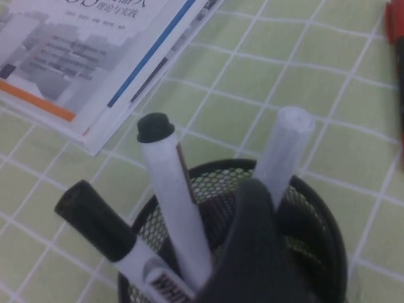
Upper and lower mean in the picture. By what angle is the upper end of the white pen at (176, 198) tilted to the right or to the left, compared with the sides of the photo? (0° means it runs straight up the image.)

left by 17°

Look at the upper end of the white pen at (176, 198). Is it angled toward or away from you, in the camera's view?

toward

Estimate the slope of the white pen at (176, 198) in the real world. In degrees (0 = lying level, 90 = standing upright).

57°

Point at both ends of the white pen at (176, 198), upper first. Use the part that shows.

(150, 113) and (203, 289)

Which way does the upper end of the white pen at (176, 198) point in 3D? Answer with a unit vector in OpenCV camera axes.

x=-0.24, y=-0.88, z=-0.40

